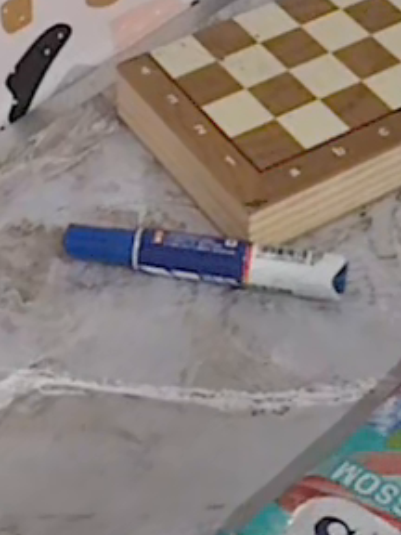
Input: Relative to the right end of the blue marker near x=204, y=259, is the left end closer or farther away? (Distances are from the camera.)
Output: farther away
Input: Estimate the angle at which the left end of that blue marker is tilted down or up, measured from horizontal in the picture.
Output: 8 degrees up
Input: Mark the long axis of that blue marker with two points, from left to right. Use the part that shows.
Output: x=63, y=238 and x=347, y=280
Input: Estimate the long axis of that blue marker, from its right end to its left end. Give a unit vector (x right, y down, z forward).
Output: [-0.98, -0.14, 0.17]
